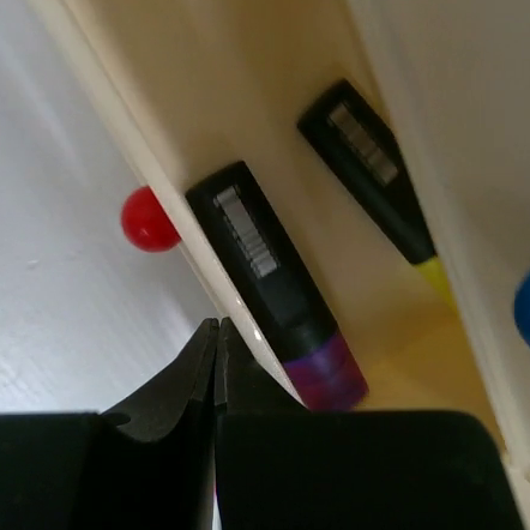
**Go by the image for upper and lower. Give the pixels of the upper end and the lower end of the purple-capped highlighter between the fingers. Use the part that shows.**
[210, 175] and [345, 410]

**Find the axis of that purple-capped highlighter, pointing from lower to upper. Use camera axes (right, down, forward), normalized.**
x=-0.49, y=-0.86, z=-0.13

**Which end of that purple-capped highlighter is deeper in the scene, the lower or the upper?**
lower

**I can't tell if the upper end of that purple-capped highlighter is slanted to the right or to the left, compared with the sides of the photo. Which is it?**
left

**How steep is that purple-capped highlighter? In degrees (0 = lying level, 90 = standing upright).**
14 degrees

